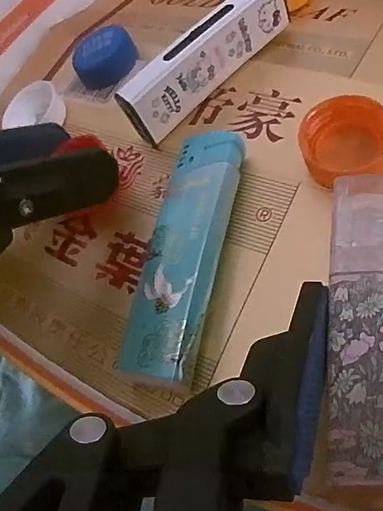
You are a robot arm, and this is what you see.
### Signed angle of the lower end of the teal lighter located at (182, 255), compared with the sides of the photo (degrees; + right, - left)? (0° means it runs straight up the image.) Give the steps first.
Ends: lower (153, 383); upper (220, 128)
Result: -15

